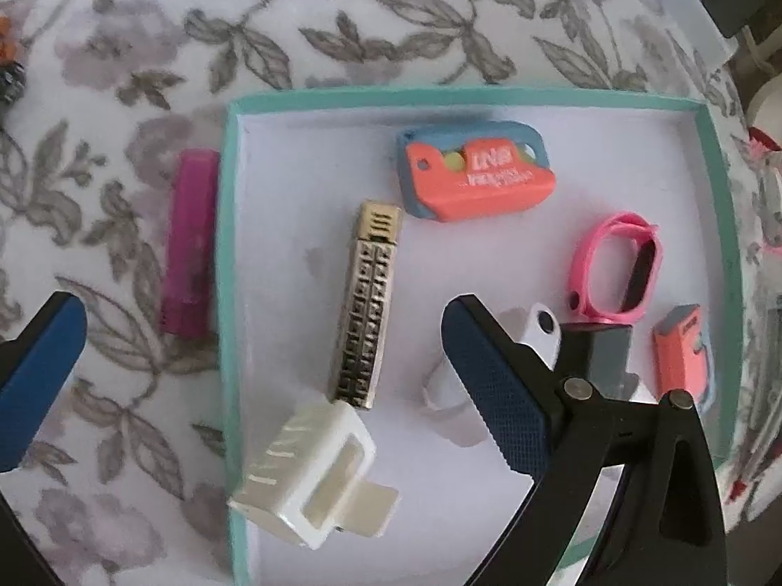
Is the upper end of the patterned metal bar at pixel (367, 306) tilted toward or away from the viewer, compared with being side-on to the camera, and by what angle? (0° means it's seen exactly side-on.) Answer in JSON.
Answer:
{"direction": "away", "degrees": 1}
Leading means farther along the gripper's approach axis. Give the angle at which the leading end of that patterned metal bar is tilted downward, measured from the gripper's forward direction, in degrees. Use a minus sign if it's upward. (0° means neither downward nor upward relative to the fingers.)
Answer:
-58
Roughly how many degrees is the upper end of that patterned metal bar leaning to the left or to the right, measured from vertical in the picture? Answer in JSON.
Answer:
{"direction": "right", "degrees": 8}
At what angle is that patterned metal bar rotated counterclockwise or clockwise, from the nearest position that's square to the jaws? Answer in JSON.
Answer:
{"direction": "CW", "degrees": 11}
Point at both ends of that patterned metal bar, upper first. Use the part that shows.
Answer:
(379, 202) and (349, 408)
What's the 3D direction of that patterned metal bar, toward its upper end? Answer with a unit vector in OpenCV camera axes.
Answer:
[0.11, -0.99, 0.05]
